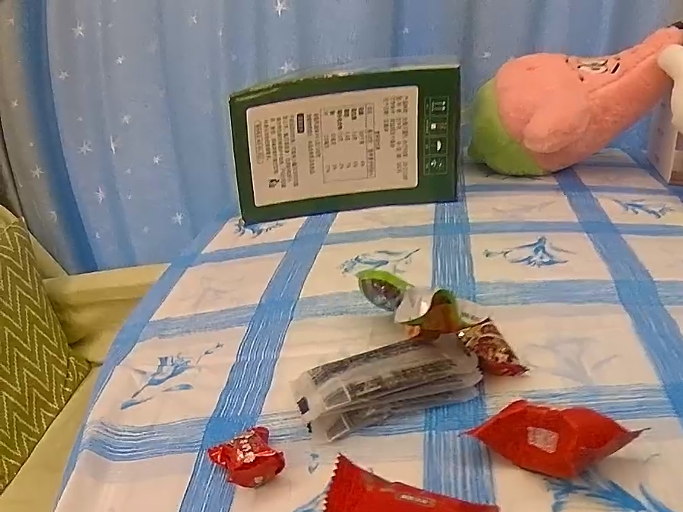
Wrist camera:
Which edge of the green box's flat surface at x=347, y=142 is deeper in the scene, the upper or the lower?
lower
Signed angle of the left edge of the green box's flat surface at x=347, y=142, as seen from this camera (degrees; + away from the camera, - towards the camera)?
9
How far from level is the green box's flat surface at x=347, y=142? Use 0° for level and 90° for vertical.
86°
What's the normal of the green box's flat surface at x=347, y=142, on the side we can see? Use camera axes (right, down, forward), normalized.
(-0.14, 0.36, -0.92)
